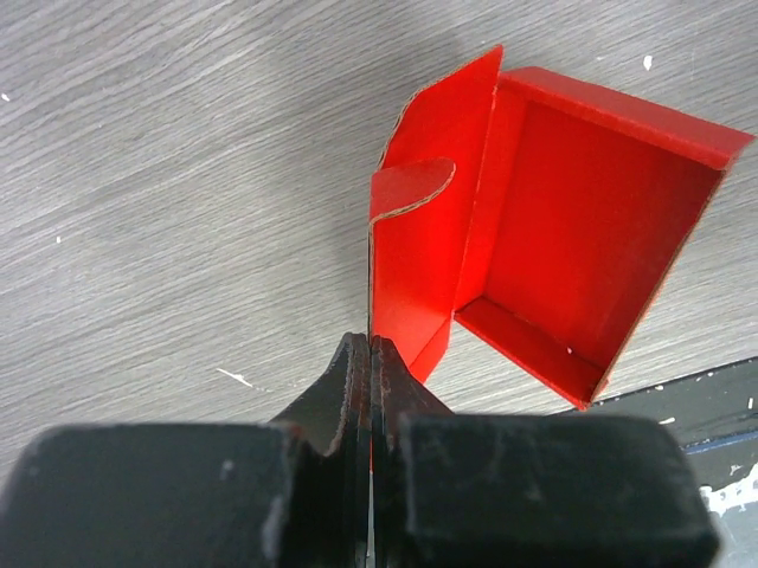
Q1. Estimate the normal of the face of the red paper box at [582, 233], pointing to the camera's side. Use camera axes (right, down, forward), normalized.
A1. [-0.77, 0.43, -0.47]

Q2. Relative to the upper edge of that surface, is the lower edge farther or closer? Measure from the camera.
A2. Farther

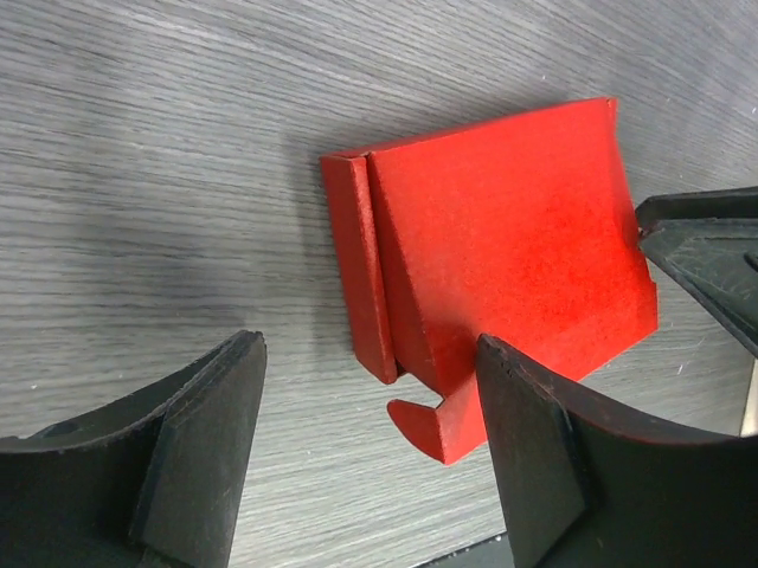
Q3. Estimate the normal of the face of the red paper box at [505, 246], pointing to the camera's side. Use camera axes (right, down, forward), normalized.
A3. [0.49, 0.00, -0.87]

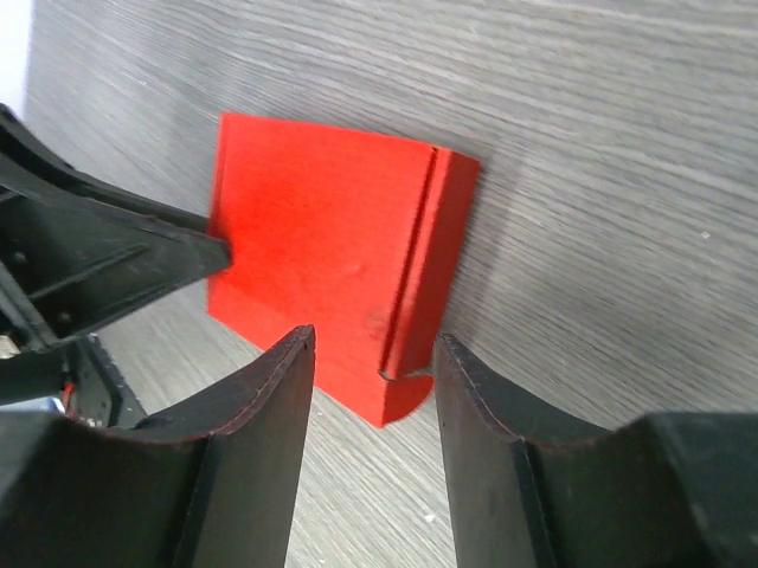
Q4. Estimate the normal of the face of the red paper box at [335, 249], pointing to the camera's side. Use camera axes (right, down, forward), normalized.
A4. [-0.63, 0.08, -0.77]

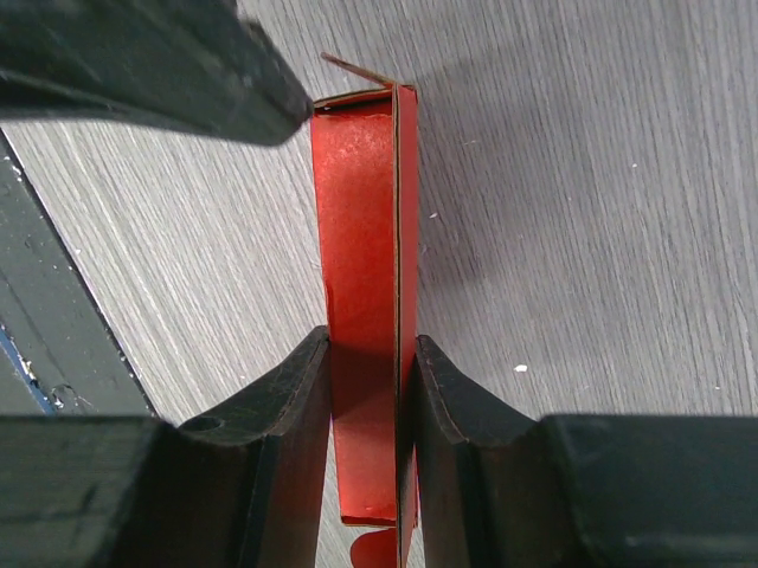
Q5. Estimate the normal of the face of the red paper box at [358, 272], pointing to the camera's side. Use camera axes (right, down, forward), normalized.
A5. [-0.20, 0.35, -0.92]

